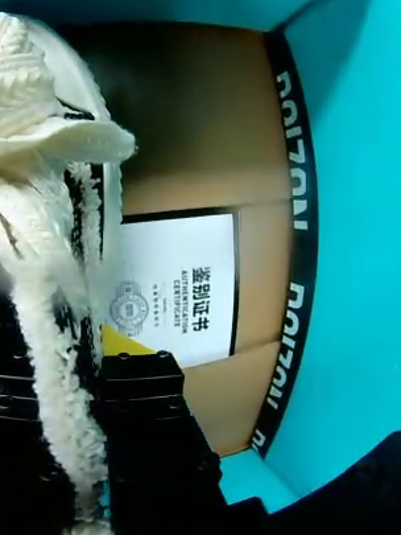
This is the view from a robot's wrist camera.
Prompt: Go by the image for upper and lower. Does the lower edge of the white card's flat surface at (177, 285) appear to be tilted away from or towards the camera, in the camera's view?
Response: away

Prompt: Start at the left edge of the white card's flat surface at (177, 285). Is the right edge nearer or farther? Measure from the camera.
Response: farther

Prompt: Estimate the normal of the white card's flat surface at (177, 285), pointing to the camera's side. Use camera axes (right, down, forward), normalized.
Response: x=0.34, y=0.22, z=-0.91

